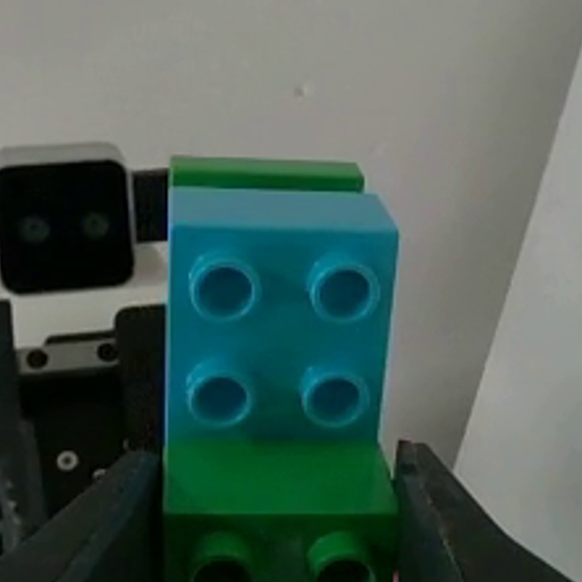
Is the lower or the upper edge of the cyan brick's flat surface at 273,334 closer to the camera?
upper
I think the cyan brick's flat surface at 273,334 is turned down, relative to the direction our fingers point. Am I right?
nope
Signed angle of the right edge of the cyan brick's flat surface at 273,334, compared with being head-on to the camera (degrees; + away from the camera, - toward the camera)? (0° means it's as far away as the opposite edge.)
0
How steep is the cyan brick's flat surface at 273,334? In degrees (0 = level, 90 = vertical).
87 degrees
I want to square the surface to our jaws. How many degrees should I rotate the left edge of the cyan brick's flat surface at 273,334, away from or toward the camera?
turn it 3 degrees away from the camera
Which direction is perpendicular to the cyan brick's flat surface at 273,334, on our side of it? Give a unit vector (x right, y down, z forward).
[0.02, 0.29, -0.96]
